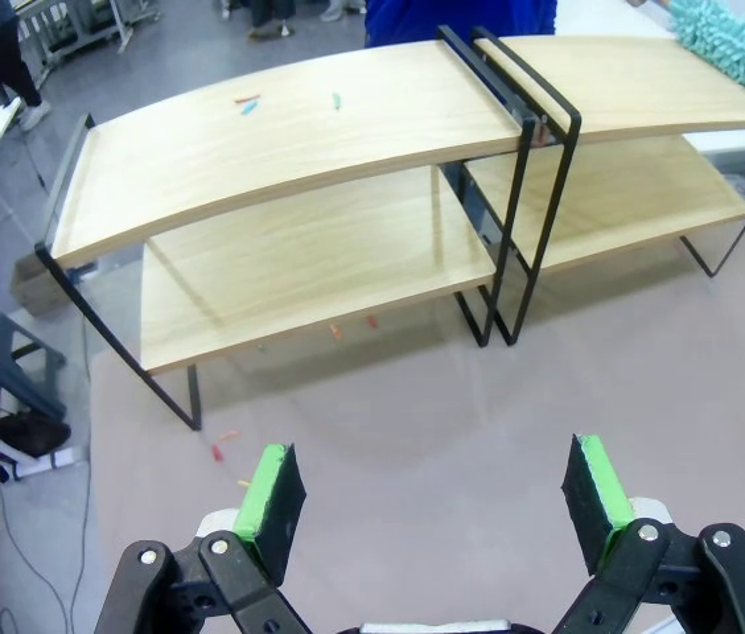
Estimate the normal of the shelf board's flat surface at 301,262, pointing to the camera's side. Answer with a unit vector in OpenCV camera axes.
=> (-0.08, -0.54, -0.84)
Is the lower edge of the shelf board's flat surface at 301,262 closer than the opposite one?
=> Yes
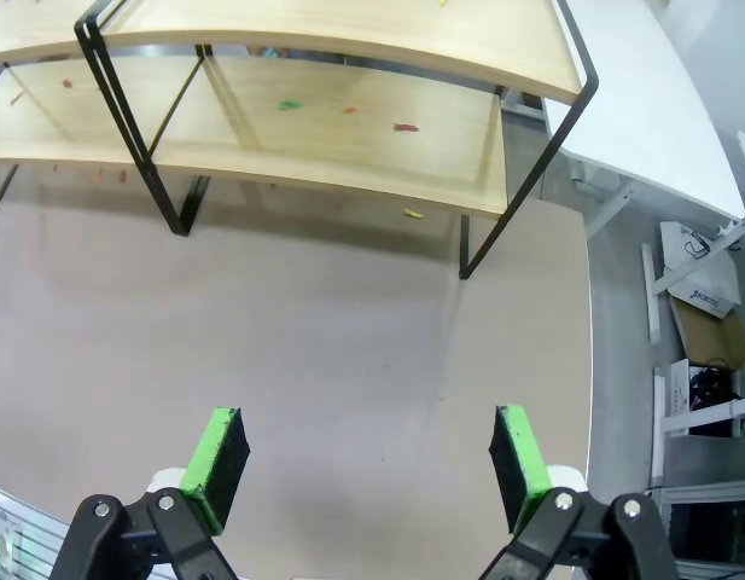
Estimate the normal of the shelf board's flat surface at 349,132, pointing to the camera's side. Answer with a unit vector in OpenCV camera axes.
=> (0.10, -0.37, -0.92)
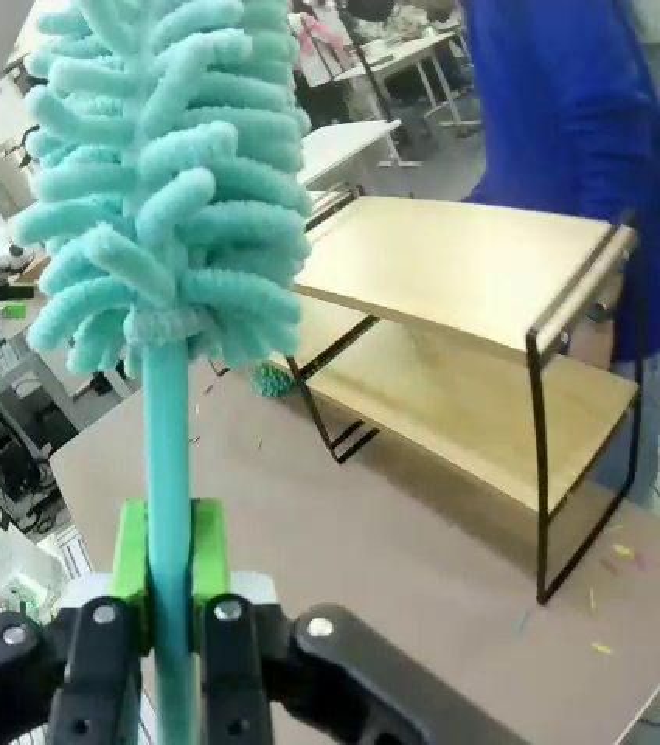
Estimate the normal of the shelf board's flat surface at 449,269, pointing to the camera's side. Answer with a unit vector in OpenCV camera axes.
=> (-0.34, -0.75, -0.57)
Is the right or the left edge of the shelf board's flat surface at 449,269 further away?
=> Left
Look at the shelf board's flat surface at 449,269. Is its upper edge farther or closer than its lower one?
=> Farther
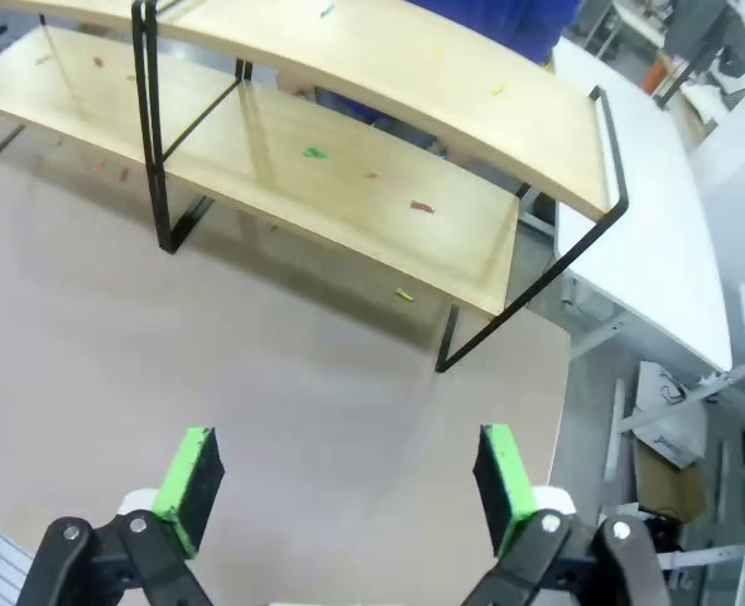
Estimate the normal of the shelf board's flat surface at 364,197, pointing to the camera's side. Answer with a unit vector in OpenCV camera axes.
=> (0.28, -0.46, -0.85)
